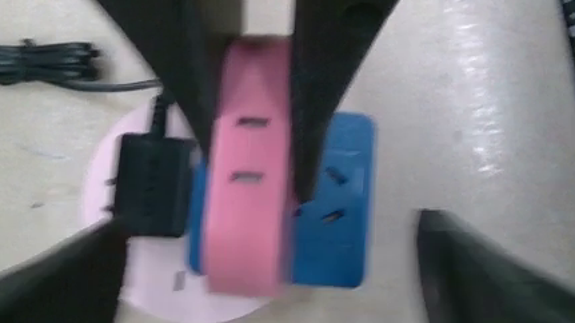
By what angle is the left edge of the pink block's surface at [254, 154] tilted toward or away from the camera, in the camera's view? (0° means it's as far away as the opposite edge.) Away by 8°.
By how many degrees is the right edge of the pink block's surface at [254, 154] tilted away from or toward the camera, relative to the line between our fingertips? Toward by 3°.
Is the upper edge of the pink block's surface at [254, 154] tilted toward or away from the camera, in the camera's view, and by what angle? Away by 8°.
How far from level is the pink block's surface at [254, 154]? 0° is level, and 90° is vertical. 3°.
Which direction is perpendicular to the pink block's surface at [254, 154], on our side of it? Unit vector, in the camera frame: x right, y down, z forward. x=-0.08, y=-0.13, z=-0.99
